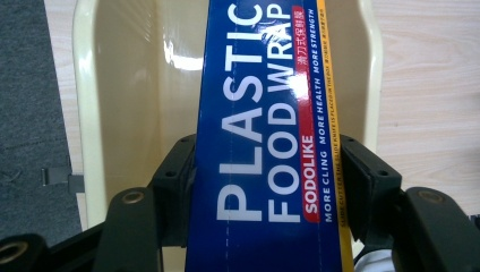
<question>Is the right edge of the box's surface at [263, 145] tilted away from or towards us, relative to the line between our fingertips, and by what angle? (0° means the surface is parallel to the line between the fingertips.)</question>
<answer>Away from us by 1°</answer>
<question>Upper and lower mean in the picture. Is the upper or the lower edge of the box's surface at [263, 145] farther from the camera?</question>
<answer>The upper edge</answer>
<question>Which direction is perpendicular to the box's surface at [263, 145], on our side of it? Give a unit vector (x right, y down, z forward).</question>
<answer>x=0.01, y=-0.33, z=-0.94</answer>
